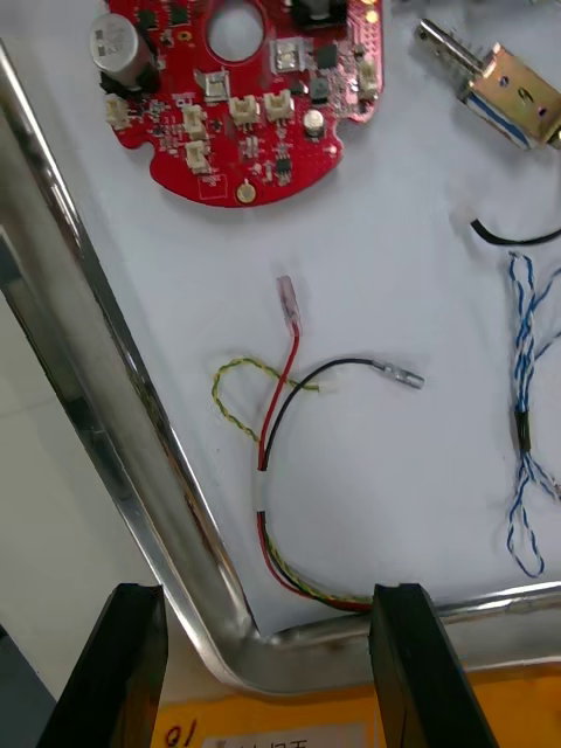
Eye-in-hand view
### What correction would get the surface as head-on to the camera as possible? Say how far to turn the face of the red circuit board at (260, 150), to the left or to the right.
turn it 9° right

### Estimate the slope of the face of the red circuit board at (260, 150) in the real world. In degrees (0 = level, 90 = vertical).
12°

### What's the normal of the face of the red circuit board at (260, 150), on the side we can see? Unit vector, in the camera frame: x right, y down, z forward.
x=-0.11, y=0.17, z=-0.98

